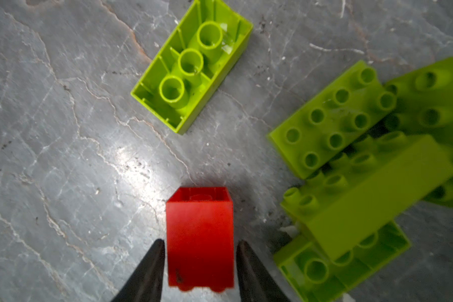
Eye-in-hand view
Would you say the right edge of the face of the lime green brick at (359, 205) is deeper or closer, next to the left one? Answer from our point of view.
deeper
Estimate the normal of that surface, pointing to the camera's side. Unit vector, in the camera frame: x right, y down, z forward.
[0.08, -0.02, -1.00]
